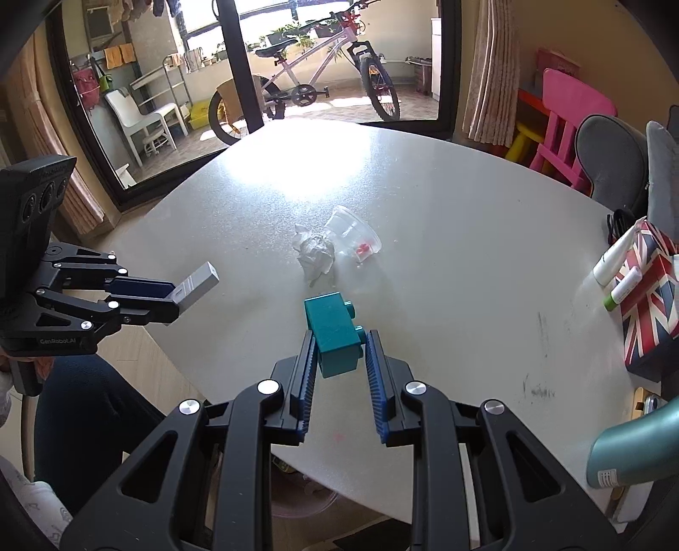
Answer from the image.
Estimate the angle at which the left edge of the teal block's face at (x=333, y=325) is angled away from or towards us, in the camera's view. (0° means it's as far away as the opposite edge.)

4° away.

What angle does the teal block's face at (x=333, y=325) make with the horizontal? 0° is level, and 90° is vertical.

3°.

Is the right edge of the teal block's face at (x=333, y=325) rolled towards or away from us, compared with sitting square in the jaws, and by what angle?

3° towards.

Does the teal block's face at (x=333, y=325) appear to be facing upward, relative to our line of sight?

Yep.

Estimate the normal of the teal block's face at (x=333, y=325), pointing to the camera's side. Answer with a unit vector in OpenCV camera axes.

x=-0.05, y=-0.60, z=-0.80

